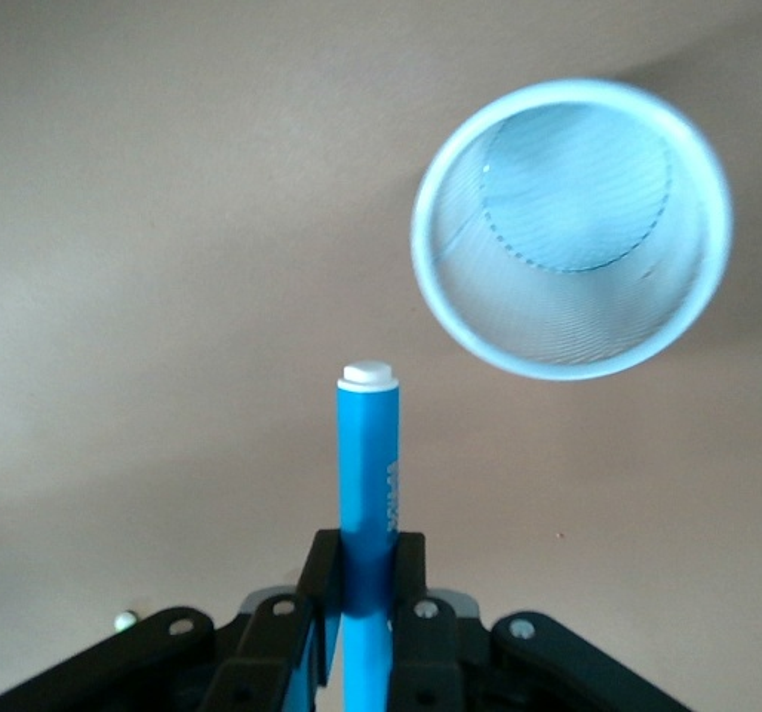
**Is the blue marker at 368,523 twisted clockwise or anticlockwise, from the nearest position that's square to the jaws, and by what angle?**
clockwise by 3 deg

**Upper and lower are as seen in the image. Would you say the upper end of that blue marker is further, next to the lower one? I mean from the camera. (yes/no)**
no

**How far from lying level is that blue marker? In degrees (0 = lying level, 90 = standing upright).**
22 deg

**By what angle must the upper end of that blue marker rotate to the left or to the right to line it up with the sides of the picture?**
turn it to the left by 1 deg

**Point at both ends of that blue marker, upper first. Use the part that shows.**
371,361 and 363,711

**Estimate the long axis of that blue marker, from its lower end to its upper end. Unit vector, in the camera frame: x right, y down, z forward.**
(0.03, -0.99, -0.10)

